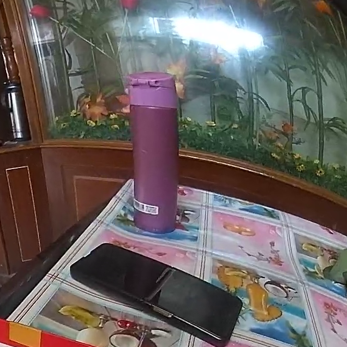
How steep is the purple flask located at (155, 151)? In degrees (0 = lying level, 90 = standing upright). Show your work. Ends: upper (149, 71); lower (153, 232)
Axis, lower to upper (right, down, forward): (0.09, -0.97, -0.22)
Up: (0.15, -0.96, -0.22)
Result: 86°
